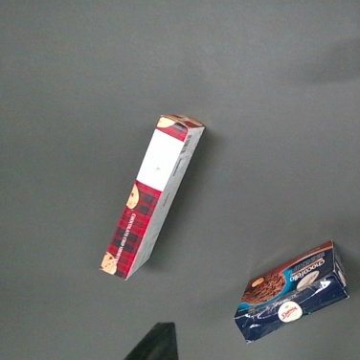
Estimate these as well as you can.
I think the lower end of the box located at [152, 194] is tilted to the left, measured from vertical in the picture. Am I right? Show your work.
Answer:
Ends: lower [121, 277]; upper [182, 114]
Result: yes
